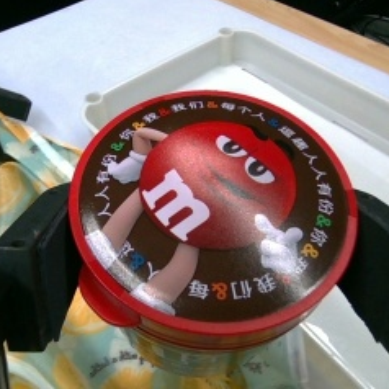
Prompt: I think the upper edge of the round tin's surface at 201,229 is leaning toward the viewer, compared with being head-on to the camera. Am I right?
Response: no

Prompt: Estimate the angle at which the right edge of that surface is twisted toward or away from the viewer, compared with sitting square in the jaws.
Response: 1° toward the viewer

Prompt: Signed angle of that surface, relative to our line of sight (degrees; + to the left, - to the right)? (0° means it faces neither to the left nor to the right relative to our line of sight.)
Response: -4

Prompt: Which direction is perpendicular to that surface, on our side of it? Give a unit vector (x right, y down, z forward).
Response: x=0.05, y=-0.52, z=-0.85

